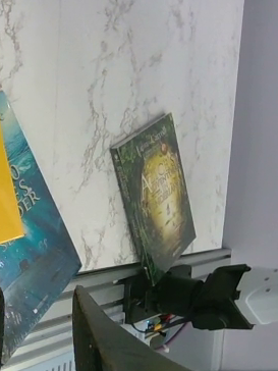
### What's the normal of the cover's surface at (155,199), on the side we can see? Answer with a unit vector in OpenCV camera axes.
[0.83, -0.01, -0.56]

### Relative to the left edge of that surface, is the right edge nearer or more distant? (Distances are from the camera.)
More distant

